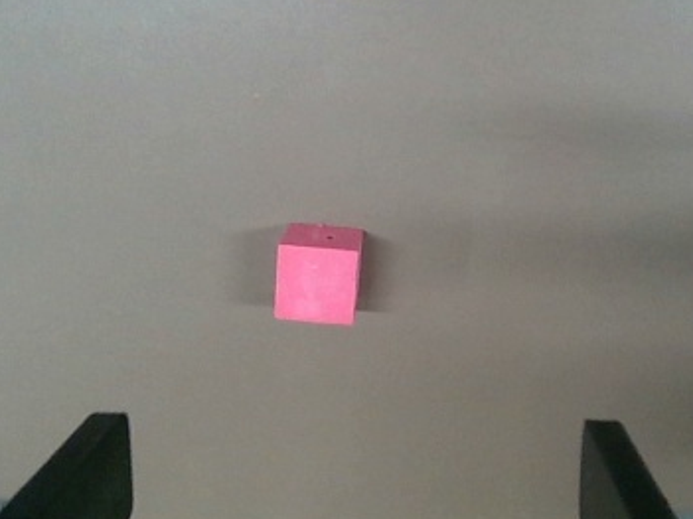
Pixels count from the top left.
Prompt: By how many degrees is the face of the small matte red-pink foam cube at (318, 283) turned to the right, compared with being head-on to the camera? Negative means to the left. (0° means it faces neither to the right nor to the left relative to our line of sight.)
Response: -6

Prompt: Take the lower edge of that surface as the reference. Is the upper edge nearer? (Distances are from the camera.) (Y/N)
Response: Y

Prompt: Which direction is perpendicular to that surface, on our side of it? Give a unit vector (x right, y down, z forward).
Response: (-0.07, 0.33, -0.94)

